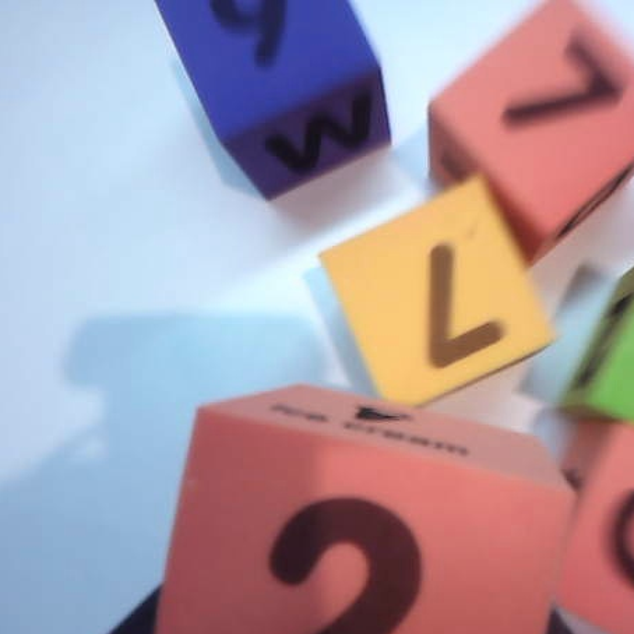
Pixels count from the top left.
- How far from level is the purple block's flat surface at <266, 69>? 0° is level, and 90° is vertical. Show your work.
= Normal (right, down, forward): (-0.19, -0.12, -0.98)
Up: (-0.18, -0.13, -0.97)
Result: 1°.
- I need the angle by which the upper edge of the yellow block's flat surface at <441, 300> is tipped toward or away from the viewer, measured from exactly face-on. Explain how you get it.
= Normal (right, down, forward): (-0.18, -0.11, -0.98)
Result: Away by 8°.
